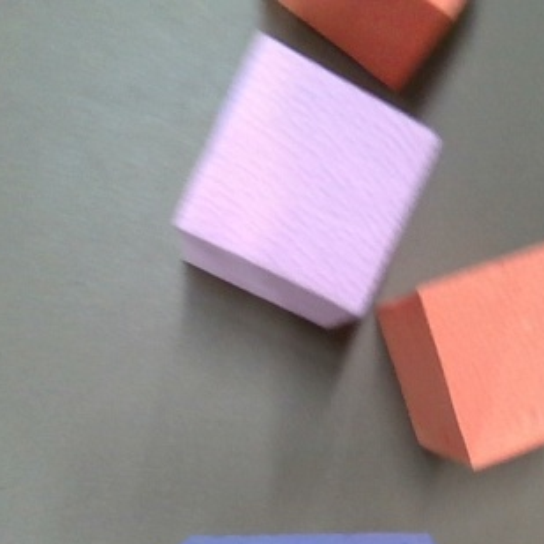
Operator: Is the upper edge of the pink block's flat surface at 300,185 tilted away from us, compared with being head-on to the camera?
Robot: Yes.
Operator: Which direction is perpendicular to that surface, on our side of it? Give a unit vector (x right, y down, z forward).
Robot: [0.08, -0.10, -0.99]
